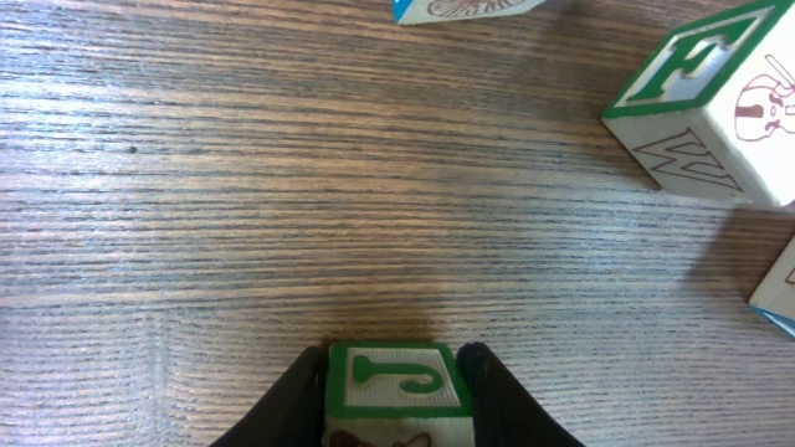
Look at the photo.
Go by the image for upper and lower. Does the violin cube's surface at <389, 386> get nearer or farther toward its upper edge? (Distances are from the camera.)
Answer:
Farther.
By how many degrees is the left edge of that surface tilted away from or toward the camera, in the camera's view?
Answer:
Toward by 7 degrees.
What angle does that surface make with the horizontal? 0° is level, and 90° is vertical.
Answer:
89 degrees.
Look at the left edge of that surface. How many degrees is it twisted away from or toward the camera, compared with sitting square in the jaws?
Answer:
Toward by 4 degrees.
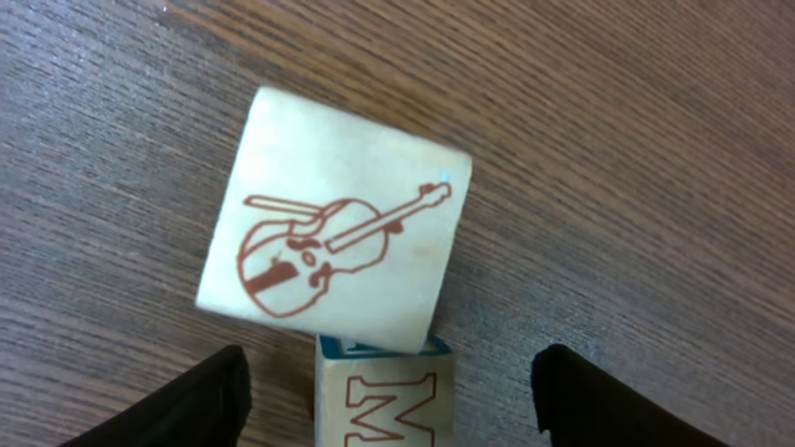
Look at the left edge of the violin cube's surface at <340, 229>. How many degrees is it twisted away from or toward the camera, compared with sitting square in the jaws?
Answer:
Toward by 12 degrees.
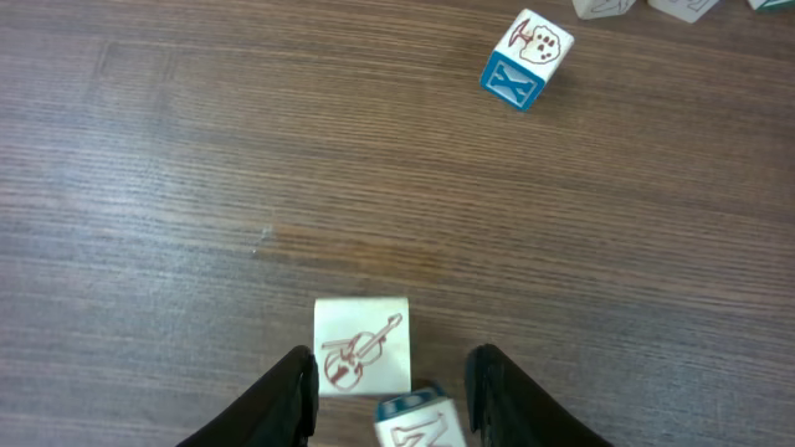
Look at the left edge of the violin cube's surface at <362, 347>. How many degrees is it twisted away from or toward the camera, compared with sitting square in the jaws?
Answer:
Toward by 2 degrees.
